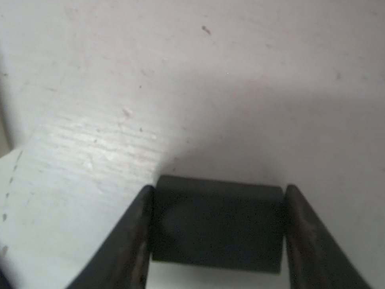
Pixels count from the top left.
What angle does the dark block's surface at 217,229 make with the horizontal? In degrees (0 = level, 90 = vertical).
4°
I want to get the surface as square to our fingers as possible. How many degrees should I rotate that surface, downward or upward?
Turn it 27° down
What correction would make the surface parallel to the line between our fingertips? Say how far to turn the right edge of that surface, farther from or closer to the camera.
Turn it 1° farther from the camera
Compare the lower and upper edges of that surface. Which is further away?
Lower
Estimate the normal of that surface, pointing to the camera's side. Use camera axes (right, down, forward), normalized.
(-0.10, 0.30, -0.95)
